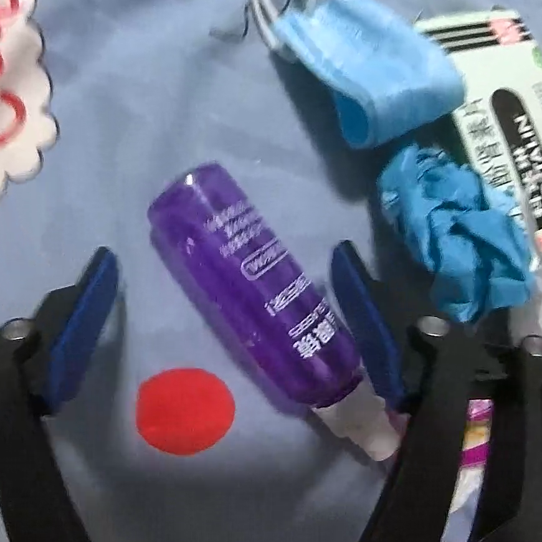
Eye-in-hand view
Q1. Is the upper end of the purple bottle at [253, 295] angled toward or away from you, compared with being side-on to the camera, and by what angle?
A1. 6° toward

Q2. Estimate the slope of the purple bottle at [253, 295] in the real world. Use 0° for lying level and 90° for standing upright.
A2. 2°

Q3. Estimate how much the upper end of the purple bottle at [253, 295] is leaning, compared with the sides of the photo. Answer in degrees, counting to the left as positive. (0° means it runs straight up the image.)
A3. 36

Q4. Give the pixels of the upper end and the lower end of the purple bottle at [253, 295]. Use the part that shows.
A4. [175, 181] and [335, 405]

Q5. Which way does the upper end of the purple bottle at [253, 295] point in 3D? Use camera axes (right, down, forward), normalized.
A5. [-0.57, -0.82, -0.07]

